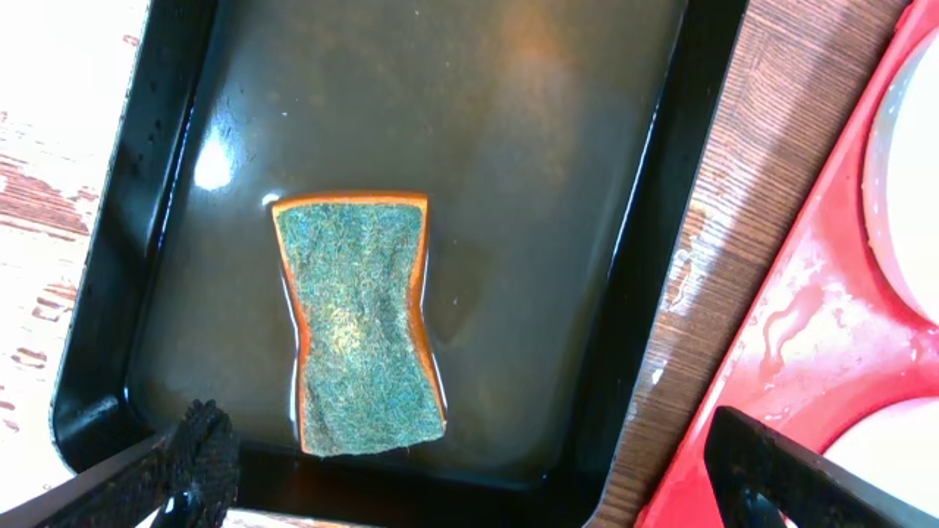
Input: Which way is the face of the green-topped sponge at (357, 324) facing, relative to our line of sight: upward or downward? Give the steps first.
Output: Normal (right, down, forward): x=0.18, y=0.18, z=-0.97
Result: Down
